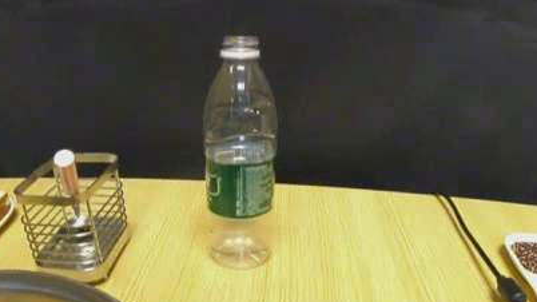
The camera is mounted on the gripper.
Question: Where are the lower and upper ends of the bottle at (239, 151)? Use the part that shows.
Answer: (239, 267) and (239, 36)

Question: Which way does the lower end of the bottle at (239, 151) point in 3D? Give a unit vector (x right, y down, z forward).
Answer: x=-0.02, y=0.98, z=0.22

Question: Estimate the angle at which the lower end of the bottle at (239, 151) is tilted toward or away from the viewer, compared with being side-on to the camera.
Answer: 14° away.

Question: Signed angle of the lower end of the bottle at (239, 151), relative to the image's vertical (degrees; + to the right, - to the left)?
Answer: 0

